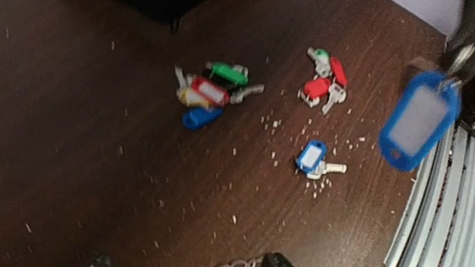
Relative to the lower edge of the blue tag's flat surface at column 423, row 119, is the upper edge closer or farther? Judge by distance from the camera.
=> Closer
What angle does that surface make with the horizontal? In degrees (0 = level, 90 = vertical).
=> 83°
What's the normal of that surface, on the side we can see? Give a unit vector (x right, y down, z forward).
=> [-0.68, 0.44, -0.59]
